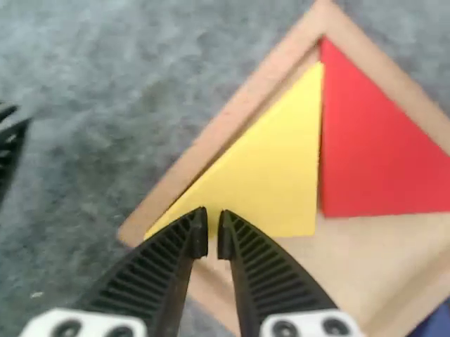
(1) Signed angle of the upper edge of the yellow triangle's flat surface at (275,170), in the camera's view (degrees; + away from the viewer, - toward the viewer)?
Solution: -5
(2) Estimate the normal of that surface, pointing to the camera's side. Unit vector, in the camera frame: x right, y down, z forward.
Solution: [0.01, 0.08, -1.00]
